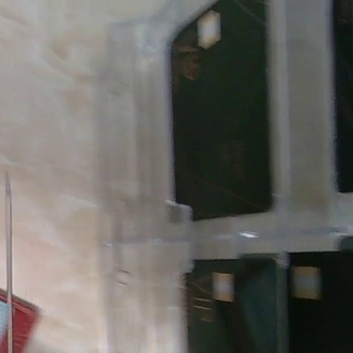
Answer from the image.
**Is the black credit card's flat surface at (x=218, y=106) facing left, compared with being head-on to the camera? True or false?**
True.

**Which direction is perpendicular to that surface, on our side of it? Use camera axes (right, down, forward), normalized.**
[-0.80, -0.04, -0.60]

